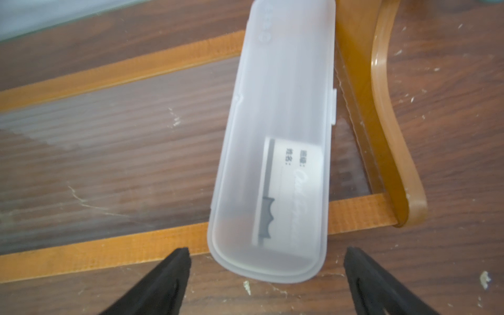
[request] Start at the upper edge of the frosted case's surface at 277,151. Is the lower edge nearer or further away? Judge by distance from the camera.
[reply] Nearer
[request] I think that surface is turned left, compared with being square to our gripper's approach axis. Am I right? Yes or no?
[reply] Yes
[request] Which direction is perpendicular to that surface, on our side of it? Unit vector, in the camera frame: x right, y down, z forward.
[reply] [-0.22, -0.31, -0.93]
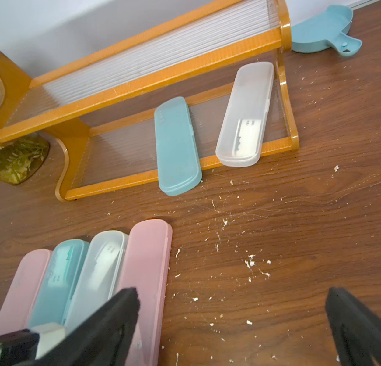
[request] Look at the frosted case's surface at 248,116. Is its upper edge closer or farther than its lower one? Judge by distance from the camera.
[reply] Farther
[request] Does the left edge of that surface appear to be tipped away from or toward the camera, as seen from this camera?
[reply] Away
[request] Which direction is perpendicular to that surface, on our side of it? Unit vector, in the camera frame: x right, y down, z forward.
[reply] [-0.45, -0.46, -0.76]
